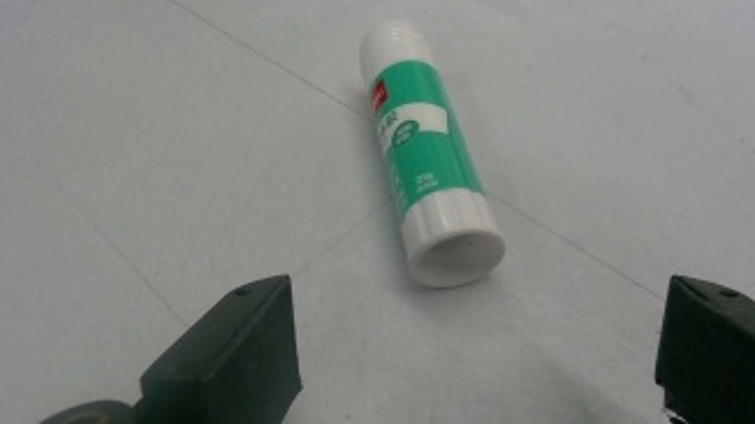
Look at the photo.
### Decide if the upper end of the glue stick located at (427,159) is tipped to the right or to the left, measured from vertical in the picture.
To the left

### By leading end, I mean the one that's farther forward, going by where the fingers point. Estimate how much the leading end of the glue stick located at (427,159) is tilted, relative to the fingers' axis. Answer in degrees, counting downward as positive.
-41

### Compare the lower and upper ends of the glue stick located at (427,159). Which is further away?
The upper end

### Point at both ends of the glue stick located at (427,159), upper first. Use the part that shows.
(385,21) and (464,283)

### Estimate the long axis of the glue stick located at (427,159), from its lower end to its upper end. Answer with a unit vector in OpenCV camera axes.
(-0.16, -0.76, 0.62)

